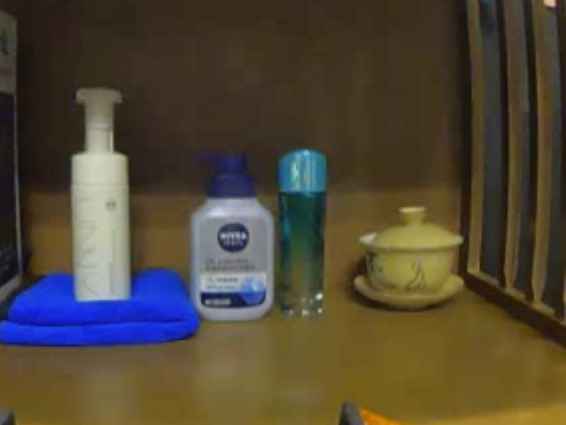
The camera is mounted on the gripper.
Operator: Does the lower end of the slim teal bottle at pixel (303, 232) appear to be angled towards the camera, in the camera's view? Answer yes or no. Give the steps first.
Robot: Ends: lower (301, 315); upper (303, 150)
Axis, upper to lower (right, down, forward): [0.00, 0.98, 0.20]
Result: No.
